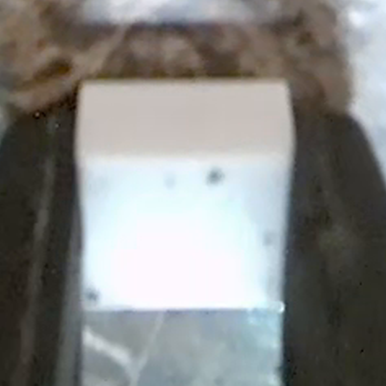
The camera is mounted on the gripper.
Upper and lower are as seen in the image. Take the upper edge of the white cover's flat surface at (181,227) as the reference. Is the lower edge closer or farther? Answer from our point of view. Farther.
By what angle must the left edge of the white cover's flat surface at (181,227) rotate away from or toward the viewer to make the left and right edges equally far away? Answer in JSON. {"turn": "none", "degrees": 0}
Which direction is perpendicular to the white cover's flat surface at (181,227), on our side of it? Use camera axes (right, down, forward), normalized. (0.00, 0.71, -0.70)
